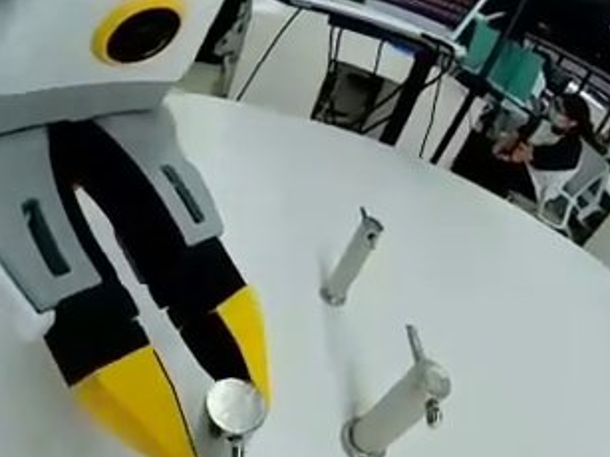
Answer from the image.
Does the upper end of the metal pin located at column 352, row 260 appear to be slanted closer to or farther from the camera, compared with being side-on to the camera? Closer
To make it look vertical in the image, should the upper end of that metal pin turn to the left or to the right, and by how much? Turn it left by 31°
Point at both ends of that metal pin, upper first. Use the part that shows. column 377, row 217 and column 327, row 302
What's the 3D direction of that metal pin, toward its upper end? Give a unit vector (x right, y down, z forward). x=0.35, y=-0.76, z=-0.54
